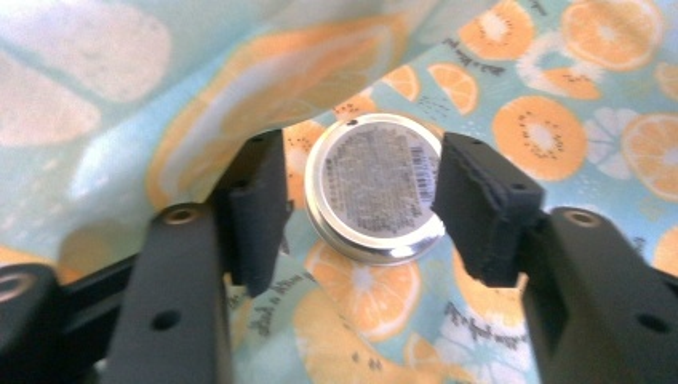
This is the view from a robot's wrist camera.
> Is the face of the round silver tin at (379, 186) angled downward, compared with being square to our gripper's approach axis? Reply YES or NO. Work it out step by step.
Normal (right, down, forward): [0.01, -0.31, -0.95]
Fingers: [0.00, -0.30, 0.95]
Result: NO
